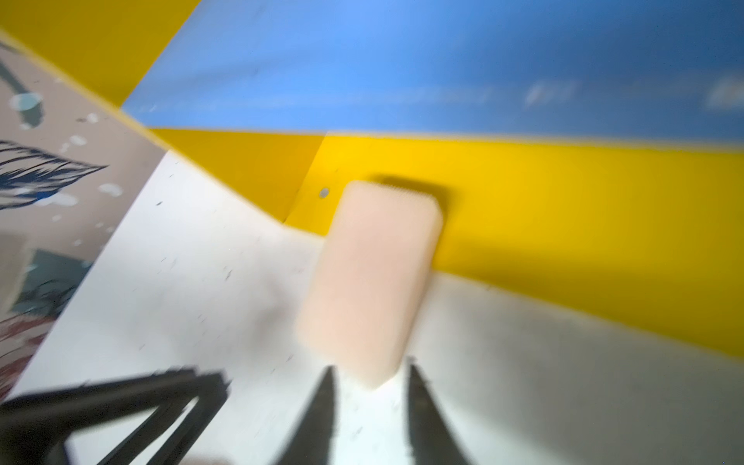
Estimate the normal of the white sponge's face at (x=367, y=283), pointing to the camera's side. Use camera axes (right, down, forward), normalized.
x=-0.42, y=-0.21, z=-0.88

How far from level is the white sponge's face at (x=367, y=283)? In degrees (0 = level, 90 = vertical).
11 degrees

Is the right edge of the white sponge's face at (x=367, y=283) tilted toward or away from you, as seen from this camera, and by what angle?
Toward by 26 degrees

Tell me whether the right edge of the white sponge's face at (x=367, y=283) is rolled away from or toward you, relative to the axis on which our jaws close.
Toward

